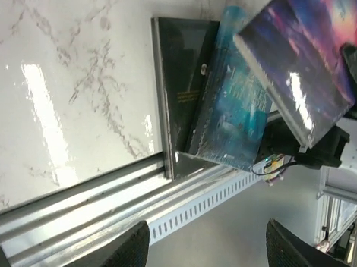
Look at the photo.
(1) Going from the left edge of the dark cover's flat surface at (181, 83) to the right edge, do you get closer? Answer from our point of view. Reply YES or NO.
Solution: NO
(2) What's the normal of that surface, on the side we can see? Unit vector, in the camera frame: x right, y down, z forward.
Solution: (0.61, 0.14, -0.78)
